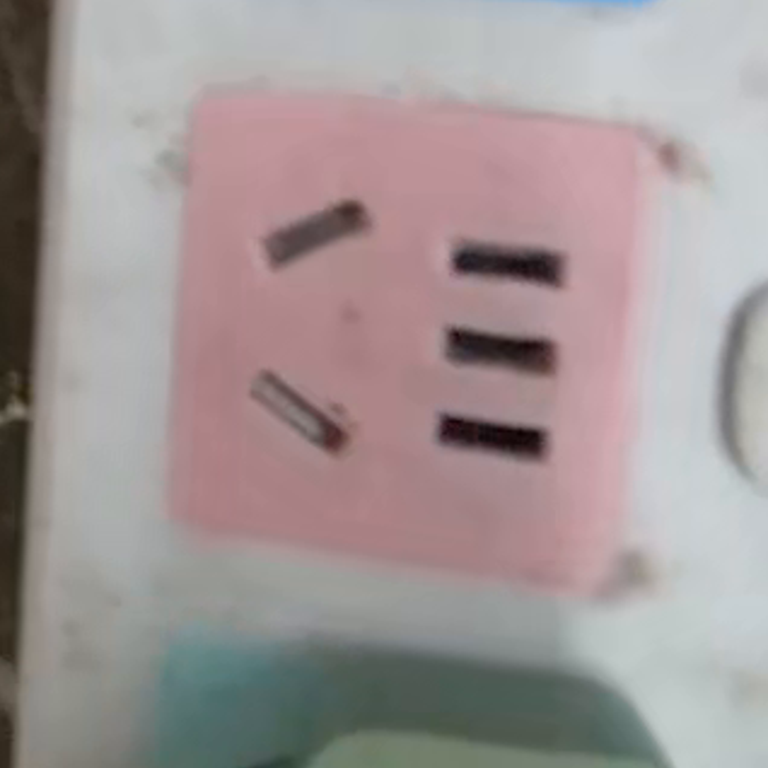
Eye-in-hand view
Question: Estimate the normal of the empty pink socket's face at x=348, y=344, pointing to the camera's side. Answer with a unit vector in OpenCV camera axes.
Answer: [-0.04, 0.32, -0.95]

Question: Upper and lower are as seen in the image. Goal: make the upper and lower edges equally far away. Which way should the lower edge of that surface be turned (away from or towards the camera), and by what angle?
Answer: turn it towards the camera by 17°

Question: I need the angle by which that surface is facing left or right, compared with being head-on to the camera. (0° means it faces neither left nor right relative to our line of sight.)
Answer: left by 3°

